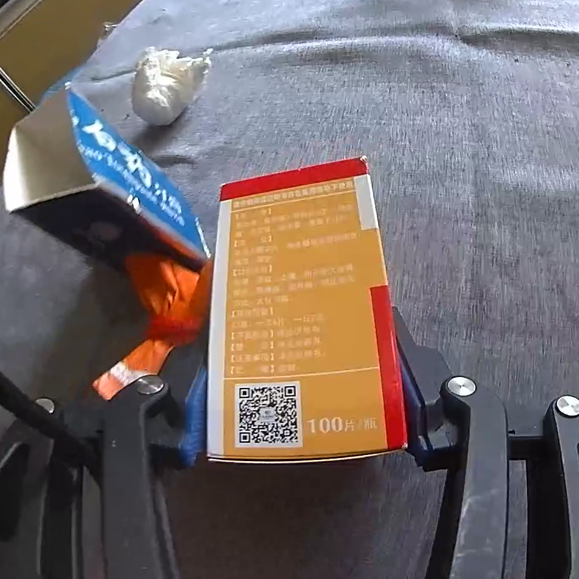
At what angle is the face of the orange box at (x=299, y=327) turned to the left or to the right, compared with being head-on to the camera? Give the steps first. Normal (right, down, forward): [-0.22, -0.35, -0.91]
Result: 12 deg left
